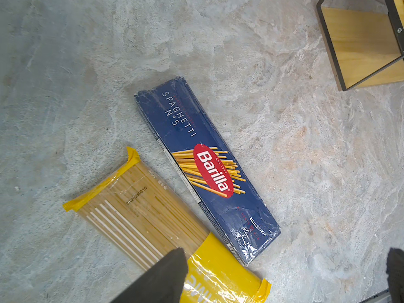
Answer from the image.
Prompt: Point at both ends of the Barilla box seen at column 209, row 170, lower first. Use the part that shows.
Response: column 262, row 251 and column 152, row 84

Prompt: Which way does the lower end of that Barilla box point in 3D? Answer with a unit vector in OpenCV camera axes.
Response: x=0.55, y=0.83, z=-0.06

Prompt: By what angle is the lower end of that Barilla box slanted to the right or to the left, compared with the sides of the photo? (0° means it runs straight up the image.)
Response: 33° to the right.

